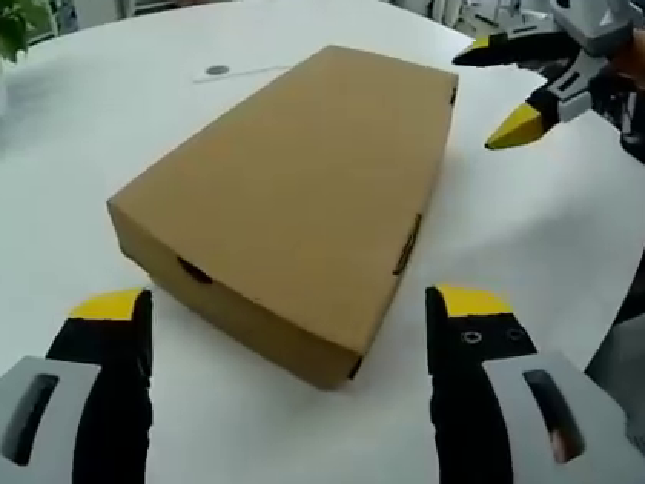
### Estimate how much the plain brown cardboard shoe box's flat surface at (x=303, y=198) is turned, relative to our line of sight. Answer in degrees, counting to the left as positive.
-1

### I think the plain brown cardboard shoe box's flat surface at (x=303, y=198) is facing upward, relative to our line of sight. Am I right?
yes

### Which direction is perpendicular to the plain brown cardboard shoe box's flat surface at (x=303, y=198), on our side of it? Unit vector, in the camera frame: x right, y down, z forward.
x=0.06, y=-0.60, z=-0.80

